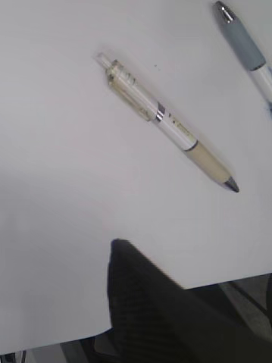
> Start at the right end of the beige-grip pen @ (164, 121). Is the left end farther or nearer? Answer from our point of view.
nearer
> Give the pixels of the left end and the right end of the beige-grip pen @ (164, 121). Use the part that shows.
(96, 57) and (238, 191)
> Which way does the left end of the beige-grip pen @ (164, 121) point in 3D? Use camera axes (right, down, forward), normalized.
(-0.67, -0.61, -0.43)
